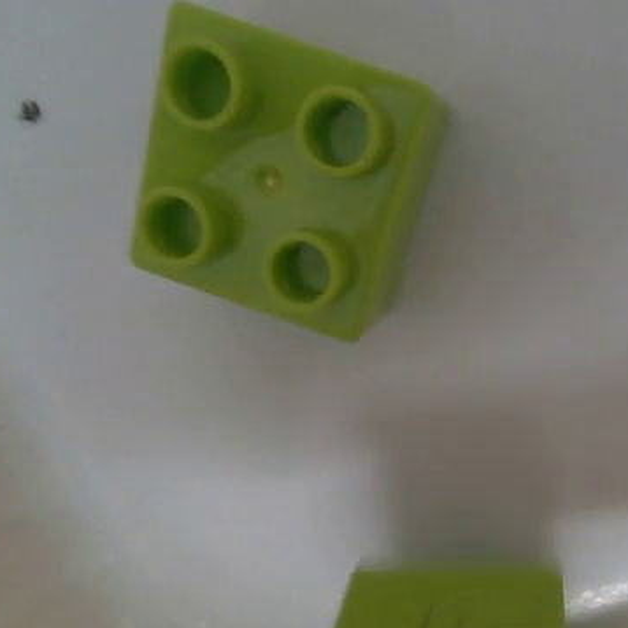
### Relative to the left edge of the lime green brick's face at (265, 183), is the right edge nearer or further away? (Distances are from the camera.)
Nearer

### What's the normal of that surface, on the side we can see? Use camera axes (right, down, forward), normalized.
[-0.31, 0.24, -0.92]

